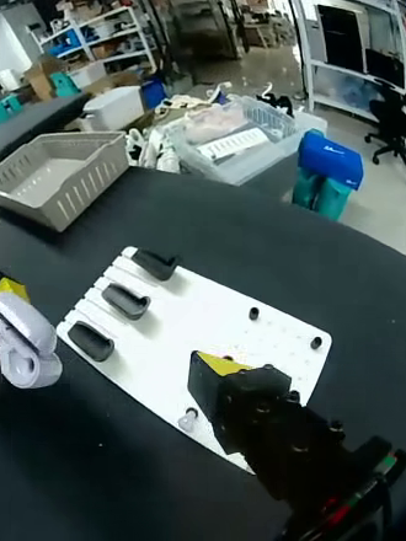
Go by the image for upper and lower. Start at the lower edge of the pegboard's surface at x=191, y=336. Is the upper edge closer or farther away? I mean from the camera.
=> farther away
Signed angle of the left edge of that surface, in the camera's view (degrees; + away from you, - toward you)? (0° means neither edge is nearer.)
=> 5
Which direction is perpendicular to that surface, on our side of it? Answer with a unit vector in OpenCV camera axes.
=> x=-0.07, y=-0.57, z=-0.82
